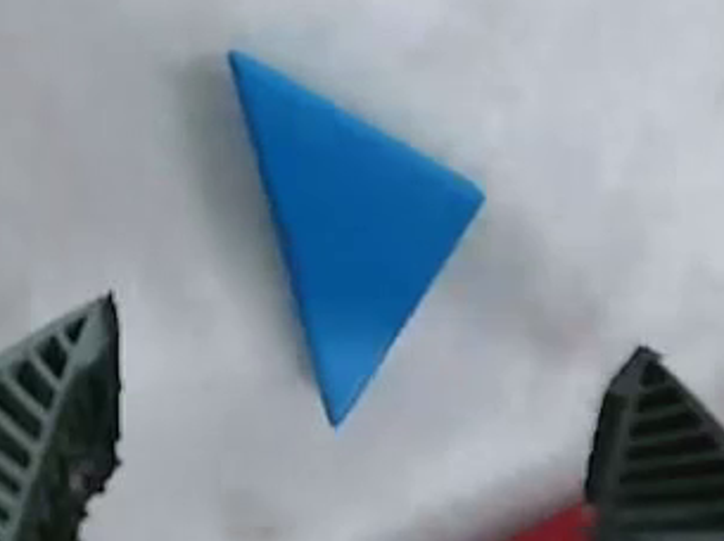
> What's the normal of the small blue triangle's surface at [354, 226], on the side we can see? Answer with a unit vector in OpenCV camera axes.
(0.14, 0.29, -0.95)
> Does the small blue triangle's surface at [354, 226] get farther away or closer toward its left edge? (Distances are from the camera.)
Closer
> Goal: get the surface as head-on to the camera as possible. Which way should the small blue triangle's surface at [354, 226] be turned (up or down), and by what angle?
Turn it 15 deg up
